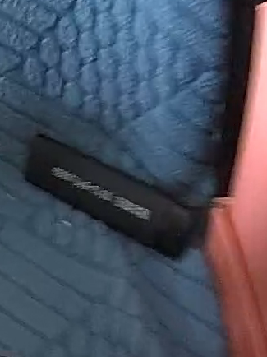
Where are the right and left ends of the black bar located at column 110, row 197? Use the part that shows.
column 193, row 242 and column 25, row 154

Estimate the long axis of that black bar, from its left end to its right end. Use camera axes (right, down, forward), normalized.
x=0.87, y=0.42, z=-0.24

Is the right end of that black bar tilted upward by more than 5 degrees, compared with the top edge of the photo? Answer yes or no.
no

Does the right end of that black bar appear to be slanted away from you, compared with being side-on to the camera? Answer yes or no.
no

